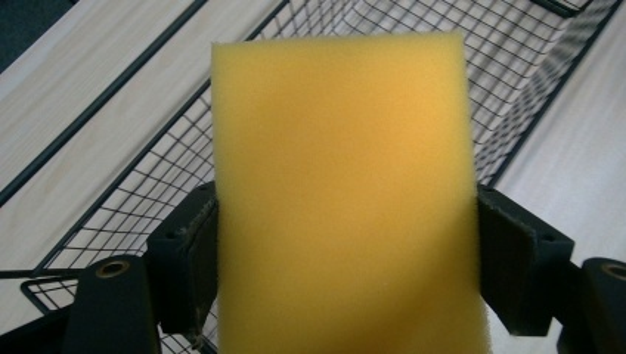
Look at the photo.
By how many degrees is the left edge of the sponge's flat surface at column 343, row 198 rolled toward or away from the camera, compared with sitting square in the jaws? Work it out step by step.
Normal (right, down, forward): x=0.01, y=-0.03, z=-1.00
Line between the fingertips: x=1.00, y=0.01, z=0.00
Result: 0 degrees

